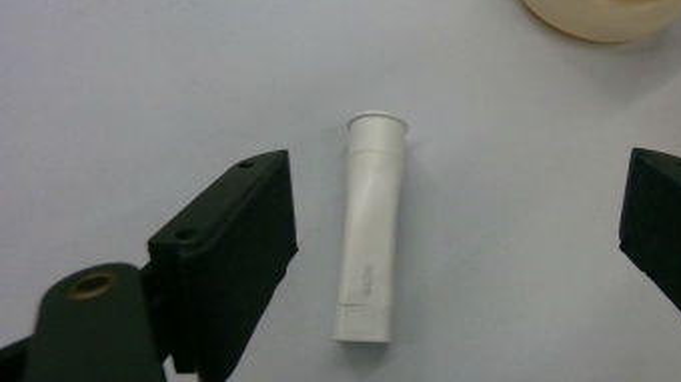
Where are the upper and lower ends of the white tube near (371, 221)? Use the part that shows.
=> (382, 111) and (359, 341)
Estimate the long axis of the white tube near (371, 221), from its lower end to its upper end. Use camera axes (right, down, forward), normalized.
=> x=0.12, y=-0.94, z=0.31
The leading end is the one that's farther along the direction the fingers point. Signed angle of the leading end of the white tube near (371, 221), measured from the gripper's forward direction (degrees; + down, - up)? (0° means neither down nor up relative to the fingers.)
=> -47
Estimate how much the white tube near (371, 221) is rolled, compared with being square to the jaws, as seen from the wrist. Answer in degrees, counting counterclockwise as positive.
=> -4
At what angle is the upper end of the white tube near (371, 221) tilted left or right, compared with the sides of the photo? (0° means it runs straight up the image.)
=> 6° right.
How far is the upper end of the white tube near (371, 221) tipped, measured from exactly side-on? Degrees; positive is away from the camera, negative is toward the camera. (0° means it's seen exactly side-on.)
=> 16
